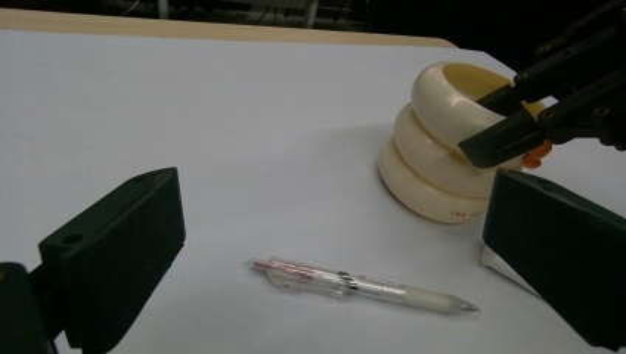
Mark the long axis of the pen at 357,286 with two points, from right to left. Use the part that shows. 479,309 and 250,266
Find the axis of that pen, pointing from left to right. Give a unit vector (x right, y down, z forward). (0.97, 0.22, 0.11)
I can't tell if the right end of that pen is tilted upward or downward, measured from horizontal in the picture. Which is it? down
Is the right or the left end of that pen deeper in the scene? right
